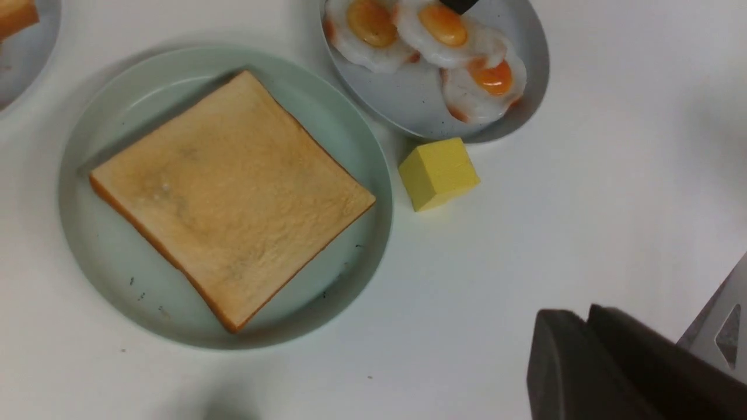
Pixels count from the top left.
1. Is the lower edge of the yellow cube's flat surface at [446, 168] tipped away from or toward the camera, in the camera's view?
Toward the camera.
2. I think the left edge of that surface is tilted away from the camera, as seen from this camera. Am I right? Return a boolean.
False
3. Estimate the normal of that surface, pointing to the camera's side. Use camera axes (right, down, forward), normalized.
x=0.28, y=-0.32, z=-0.90
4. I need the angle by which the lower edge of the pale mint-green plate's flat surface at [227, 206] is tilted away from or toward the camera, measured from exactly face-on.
Toward the camera by 19 degrees.
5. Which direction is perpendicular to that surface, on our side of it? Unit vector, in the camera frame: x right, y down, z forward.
x=0.33, y=-0.32, z=-0.89
